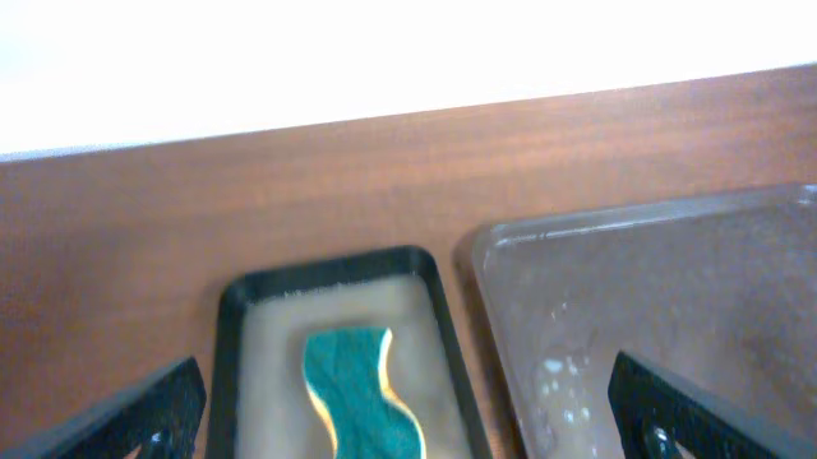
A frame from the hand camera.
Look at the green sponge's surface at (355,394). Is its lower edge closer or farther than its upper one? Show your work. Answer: Normal (right, down, forward): (-0.05, -0.62, -0.78)
Result: closer
